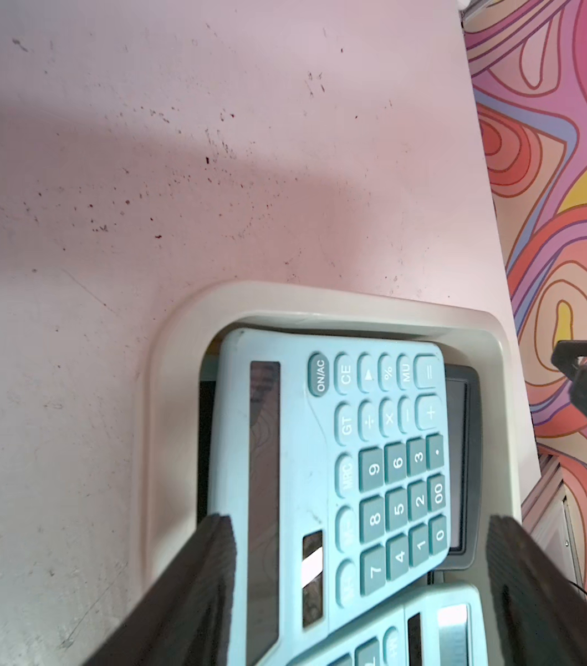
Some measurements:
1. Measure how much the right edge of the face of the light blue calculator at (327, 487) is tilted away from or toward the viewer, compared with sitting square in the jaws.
45 degrees away.
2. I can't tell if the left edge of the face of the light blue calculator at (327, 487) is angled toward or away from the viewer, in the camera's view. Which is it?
Toward.
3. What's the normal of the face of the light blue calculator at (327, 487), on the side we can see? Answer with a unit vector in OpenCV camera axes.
x=0.53, y=-0.07, z=-0.85
